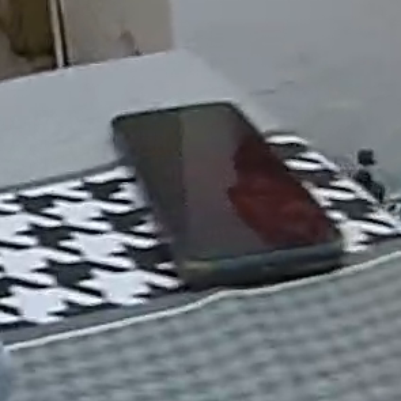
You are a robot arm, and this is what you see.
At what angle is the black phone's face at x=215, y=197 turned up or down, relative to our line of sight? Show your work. Normal (right, down, forward): [-0.02, -0.87, -0.49]
Result: 61 degrees up
